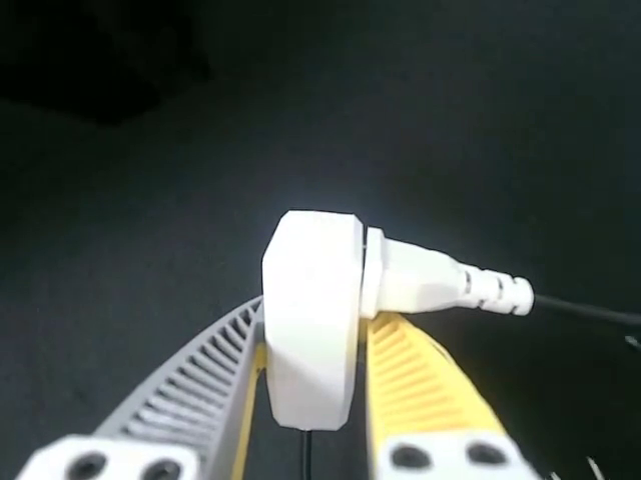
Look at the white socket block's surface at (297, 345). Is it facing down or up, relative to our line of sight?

down

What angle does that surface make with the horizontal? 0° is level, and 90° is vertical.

42 degrees

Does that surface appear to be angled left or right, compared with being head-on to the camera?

left

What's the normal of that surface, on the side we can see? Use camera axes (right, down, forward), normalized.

[-0.11, 0.44, -0.89]

